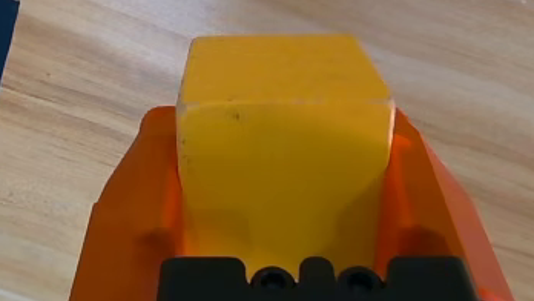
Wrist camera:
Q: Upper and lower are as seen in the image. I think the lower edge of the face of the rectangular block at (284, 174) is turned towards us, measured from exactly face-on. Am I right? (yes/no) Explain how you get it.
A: Normal (right, down, forward): [0.07, 0.49, -0.87]
Result: No.
